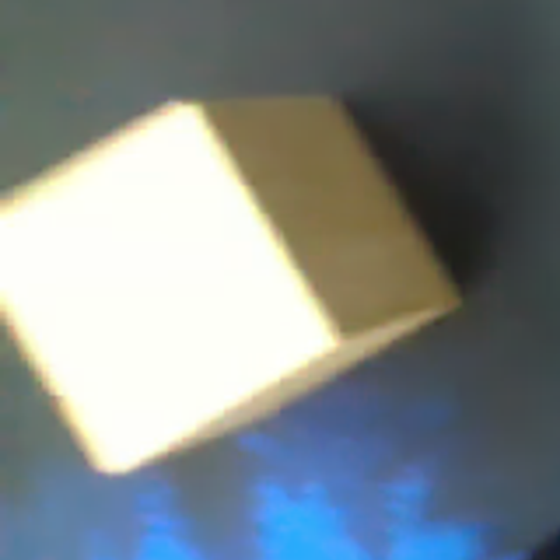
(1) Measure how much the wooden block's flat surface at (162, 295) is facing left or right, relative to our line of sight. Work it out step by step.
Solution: Normal (right, down, forward): [-0.47, 0.14, -0.87]
Result: 32 degrees left.
